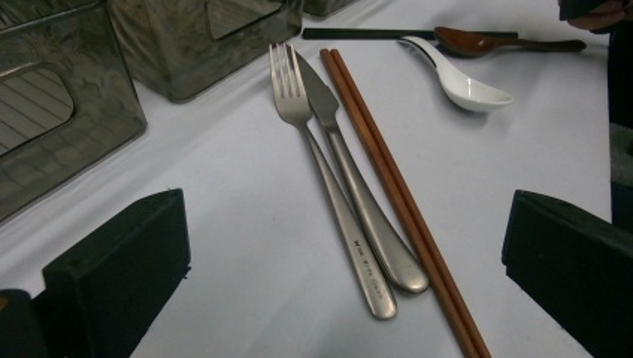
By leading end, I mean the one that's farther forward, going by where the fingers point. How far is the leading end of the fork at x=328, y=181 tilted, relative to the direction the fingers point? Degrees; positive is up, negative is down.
35
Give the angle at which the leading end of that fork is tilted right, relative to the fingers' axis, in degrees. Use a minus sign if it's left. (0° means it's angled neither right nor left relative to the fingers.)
-22
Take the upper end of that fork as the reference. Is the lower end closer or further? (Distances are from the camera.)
Closer
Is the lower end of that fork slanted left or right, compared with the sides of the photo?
Right
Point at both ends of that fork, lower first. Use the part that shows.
x=389, y=318 and x=268, y=46
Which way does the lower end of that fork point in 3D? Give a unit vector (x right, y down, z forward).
(0.31, 0.75, -0.58)
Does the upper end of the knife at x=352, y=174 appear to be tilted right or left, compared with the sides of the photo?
Left
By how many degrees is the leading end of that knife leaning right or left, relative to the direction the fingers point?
Left by 18 deg
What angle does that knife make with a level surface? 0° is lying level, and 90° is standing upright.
1 deg
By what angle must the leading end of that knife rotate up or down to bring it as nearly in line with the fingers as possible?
Turn it down by 34 deg
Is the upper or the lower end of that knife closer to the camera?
Lower
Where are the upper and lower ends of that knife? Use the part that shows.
x=299, y=53 and x=407, y=297
